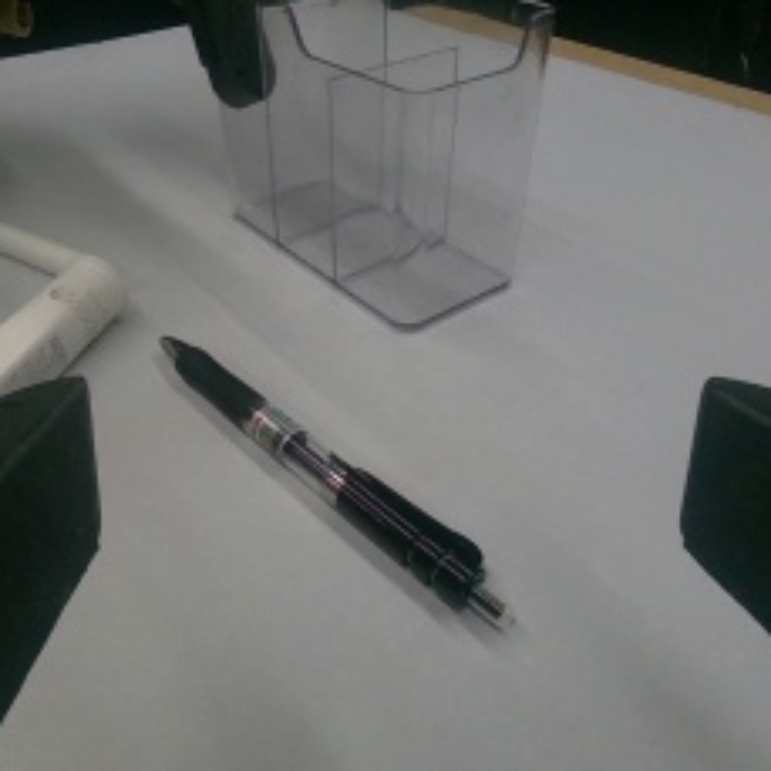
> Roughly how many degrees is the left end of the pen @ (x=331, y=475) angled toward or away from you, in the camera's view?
away by 33 degrees
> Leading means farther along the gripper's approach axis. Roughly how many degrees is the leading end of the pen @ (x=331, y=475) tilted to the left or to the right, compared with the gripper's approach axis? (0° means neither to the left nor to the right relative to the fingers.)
left by 44 degrees
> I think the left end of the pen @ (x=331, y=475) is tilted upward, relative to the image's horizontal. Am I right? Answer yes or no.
yes
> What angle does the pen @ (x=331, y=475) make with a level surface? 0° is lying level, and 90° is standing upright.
0 degrees
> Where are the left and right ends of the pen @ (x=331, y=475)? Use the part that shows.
(x=160, y=341) and (x=514, y=616)
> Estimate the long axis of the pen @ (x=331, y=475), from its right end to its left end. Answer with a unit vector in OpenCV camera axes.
(-0.73, -0.46, 0.51)
